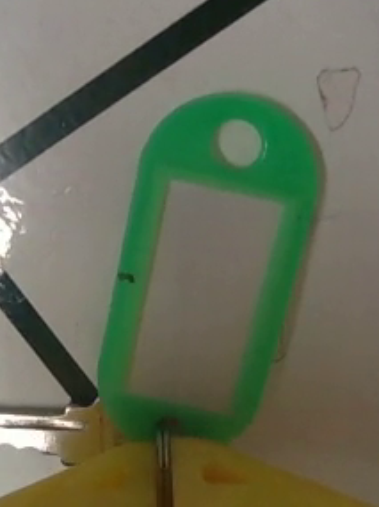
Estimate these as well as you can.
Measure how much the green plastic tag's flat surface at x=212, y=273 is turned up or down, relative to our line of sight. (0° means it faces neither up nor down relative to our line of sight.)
Down by 21 deg
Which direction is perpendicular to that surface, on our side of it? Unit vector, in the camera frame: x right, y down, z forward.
x=0.00, y=0.34, z=-0.94
